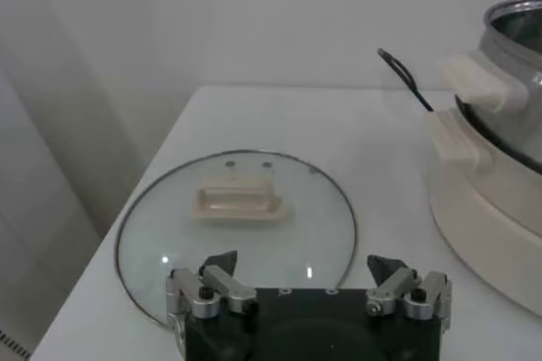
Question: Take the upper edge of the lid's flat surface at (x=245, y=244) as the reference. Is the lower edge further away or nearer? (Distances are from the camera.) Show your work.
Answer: Normal (right, down, forward): [-0.02, -0.73, -0.68]
Result: nearer

